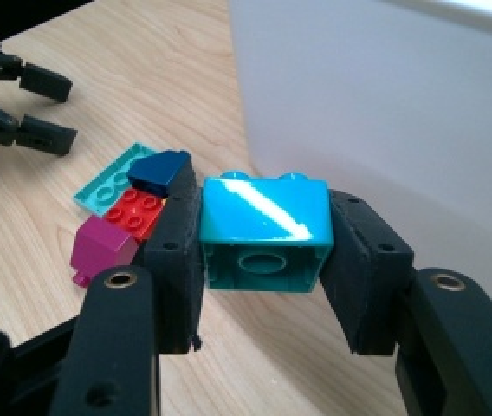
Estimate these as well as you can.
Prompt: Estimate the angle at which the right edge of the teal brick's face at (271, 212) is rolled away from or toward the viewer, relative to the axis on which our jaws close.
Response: Toward by 5°

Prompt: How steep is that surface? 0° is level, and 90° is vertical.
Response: 8°

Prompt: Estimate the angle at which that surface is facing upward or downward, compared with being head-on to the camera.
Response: Up by 30°

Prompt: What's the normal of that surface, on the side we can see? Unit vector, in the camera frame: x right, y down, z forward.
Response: x=-0.04, y=-0.52, z=-0.86

